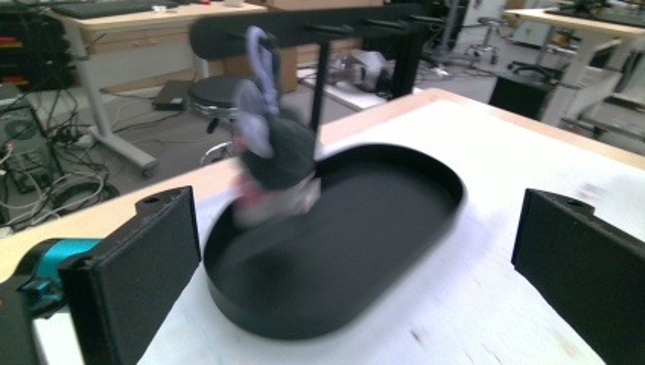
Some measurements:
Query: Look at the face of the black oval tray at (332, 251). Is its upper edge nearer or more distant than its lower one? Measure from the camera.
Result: more distant
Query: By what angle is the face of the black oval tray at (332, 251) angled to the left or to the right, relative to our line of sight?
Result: 8 degrees right
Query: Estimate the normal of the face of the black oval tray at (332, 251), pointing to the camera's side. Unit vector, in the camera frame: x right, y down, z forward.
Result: x=0.08, y=-0.81, z=-0.57
